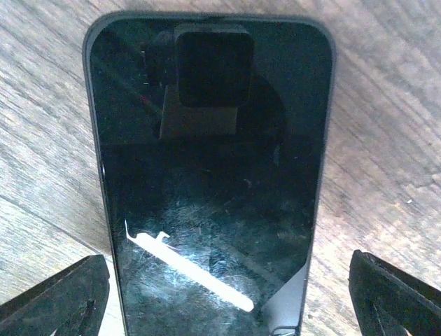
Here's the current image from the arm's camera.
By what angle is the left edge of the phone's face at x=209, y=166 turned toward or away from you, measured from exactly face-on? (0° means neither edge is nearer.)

Toward by 3°.

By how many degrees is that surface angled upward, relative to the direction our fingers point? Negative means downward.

5

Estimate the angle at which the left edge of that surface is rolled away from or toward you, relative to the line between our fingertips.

Toward by 7°.

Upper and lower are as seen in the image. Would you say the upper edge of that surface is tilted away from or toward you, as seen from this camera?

Toward.

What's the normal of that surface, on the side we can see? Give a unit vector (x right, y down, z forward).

[0.09, 0.33, -0.94]

